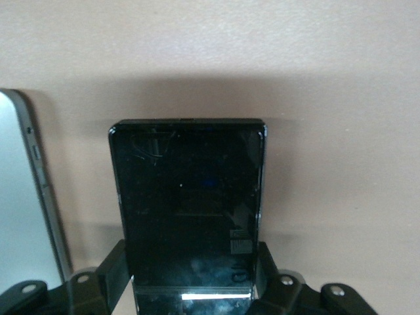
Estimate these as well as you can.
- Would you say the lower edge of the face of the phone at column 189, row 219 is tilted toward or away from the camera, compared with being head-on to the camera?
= away
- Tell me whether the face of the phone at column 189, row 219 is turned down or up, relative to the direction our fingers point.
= down
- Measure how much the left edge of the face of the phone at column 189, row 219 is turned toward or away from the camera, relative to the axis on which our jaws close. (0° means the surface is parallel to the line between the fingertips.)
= away by 2 deg
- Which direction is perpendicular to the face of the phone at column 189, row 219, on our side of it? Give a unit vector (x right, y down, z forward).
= [-0.04, 0.30, -0.95]
